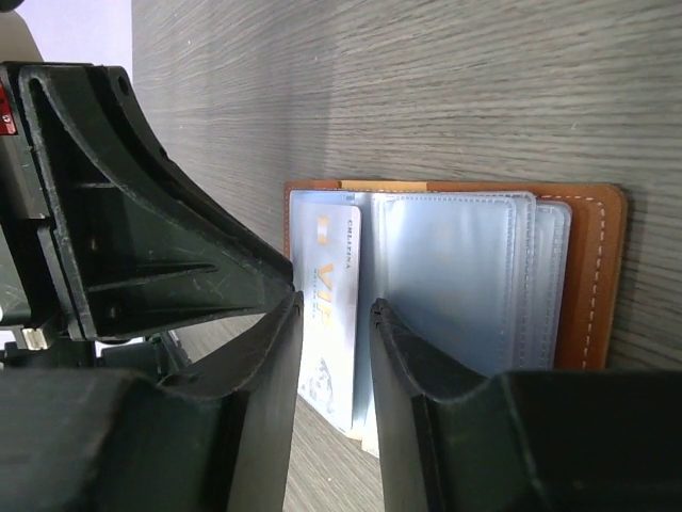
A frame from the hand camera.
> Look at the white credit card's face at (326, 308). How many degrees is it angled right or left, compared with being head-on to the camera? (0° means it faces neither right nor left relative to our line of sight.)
59° left
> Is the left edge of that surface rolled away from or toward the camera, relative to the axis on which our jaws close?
away from the camera
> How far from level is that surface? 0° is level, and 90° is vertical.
2°
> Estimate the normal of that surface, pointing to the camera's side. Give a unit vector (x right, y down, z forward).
[-0.83, 0.03, -0.55]
